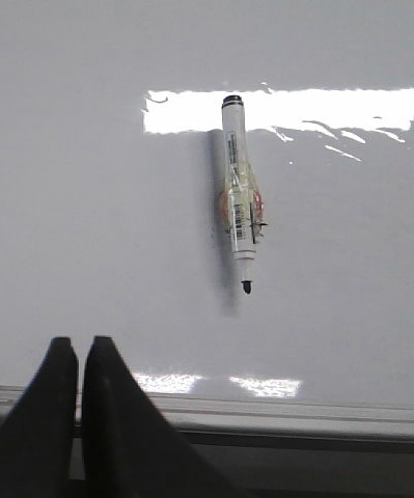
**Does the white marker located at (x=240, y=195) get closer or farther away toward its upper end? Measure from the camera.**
farther away

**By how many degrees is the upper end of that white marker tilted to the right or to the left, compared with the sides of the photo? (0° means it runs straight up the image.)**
5 deg to the left

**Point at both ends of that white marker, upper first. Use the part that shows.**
(x=231, y=95) and (x=249, y=293)

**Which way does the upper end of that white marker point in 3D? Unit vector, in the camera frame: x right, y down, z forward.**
x=-0.06, y=-0.97, z=0.23

